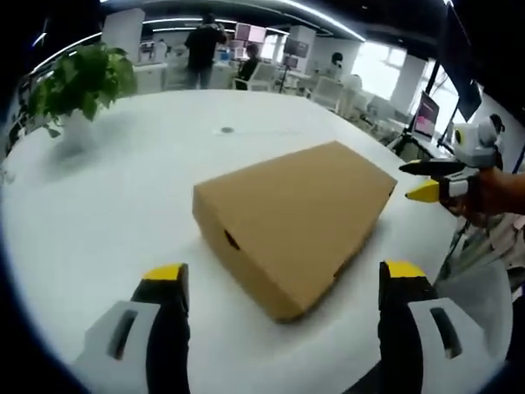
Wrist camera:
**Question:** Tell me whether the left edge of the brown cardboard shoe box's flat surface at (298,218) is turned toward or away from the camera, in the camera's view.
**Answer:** Toward the camera.

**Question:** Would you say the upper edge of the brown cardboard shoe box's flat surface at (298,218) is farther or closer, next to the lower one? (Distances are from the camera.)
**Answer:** Farther.

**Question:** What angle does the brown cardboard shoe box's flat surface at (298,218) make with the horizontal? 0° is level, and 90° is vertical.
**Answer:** 1 deg.

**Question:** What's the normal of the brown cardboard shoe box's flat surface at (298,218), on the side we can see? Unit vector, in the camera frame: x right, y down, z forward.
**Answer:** [0.17, -0.71, -0.68]

